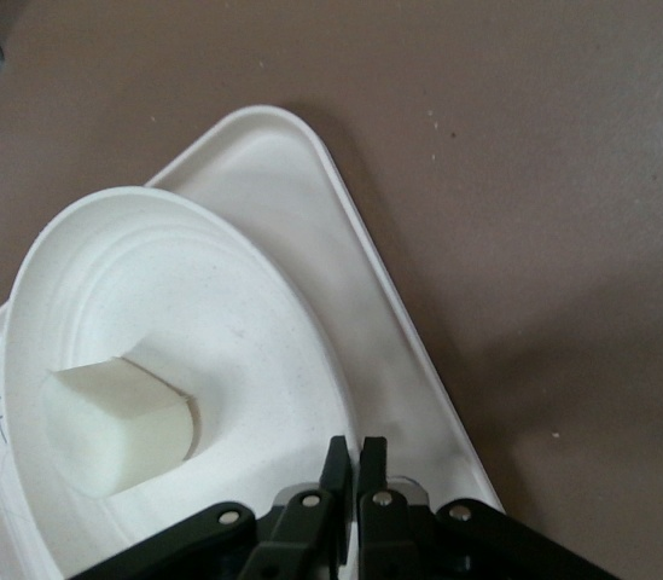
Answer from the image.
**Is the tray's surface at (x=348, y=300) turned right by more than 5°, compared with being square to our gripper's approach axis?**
no

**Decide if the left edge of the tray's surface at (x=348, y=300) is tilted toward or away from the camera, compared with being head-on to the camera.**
away

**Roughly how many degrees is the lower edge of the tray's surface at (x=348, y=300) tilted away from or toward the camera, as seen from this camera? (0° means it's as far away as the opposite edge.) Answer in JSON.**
{"direction": "away", "degrees": 7}

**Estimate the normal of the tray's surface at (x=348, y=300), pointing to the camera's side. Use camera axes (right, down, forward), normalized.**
[-0.49, 0.09, -0.87]

